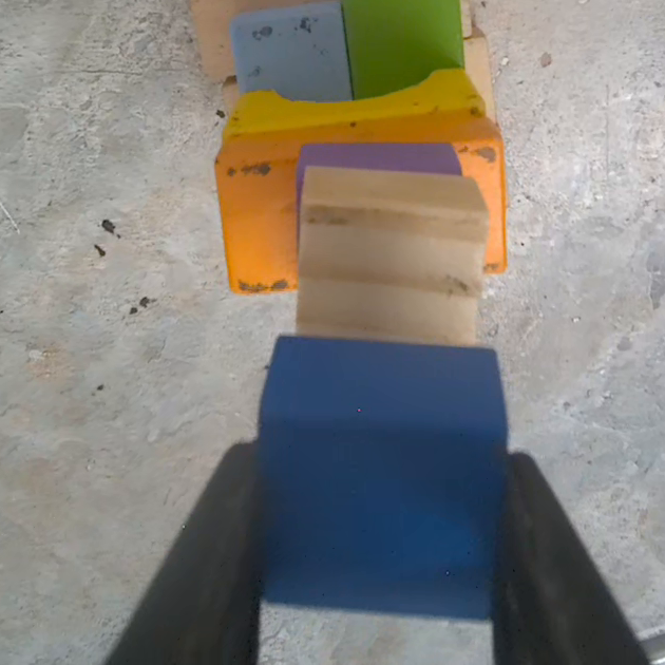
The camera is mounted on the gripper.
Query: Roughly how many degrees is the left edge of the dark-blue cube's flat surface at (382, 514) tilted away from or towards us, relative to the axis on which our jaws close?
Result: Away from us by 2 degrees.
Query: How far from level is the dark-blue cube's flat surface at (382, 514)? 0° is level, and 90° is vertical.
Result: 6 degrees.
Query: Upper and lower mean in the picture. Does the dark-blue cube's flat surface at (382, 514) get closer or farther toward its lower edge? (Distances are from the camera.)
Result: Farther.
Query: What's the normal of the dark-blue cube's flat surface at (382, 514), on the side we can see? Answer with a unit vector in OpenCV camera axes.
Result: (-0.06, 0.47, -0.88)
